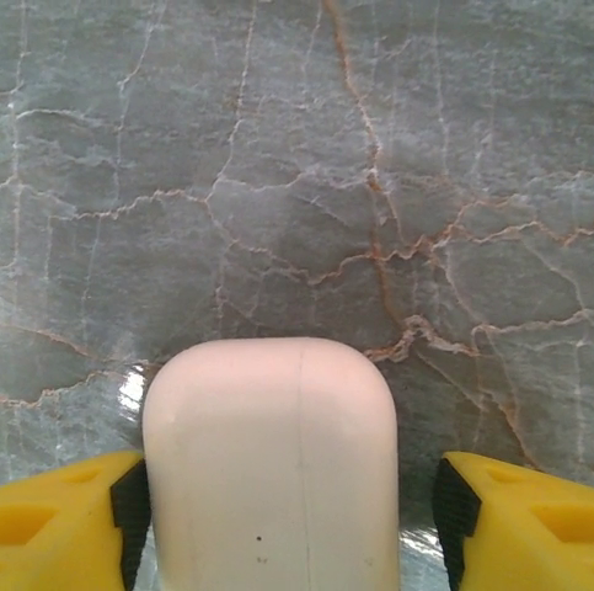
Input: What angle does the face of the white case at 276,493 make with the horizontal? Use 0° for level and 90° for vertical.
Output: 5°
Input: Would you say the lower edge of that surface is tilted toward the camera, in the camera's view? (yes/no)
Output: no
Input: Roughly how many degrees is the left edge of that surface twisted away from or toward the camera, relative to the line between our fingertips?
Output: 4° away
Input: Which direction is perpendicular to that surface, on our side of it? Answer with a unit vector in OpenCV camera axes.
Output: [-0.06, 0.11, -0.99]
